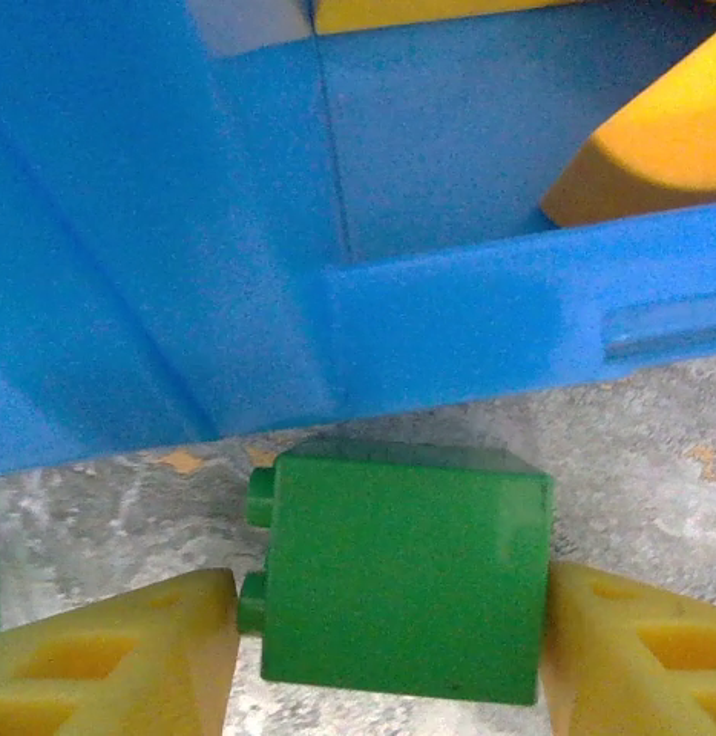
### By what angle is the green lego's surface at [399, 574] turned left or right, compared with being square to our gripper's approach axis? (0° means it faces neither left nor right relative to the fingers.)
0 degrees

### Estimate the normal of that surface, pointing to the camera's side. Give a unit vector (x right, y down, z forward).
(-0.05, -0.04, -1.00)

